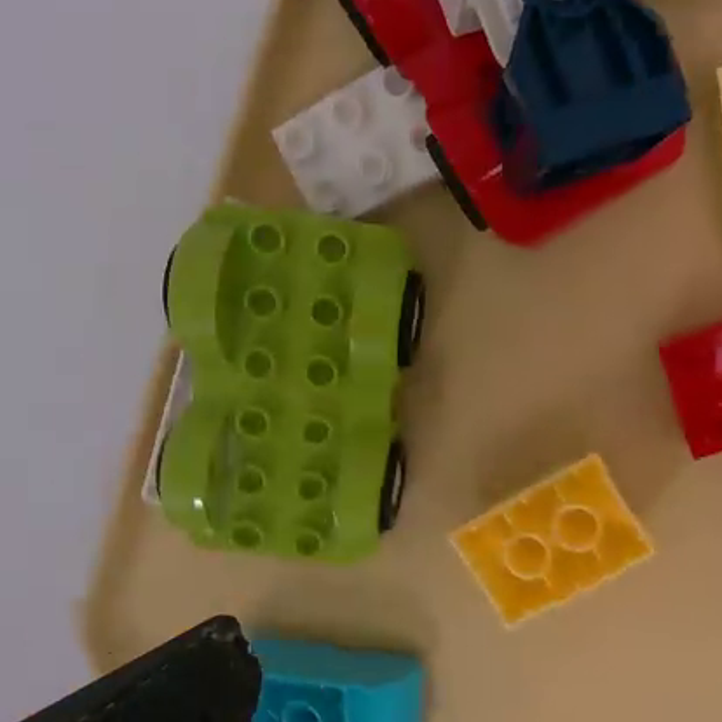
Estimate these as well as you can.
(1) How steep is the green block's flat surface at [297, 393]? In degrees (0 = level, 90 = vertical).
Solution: 12°
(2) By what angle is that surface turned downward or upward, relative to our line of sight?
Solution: 9° downward
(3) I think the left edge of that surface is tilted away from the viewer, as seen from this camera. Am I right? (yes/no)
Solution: Yes
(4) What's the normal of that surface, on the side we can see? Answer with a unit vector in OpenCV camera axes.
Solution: (-0.21, 0.11, -0.97)
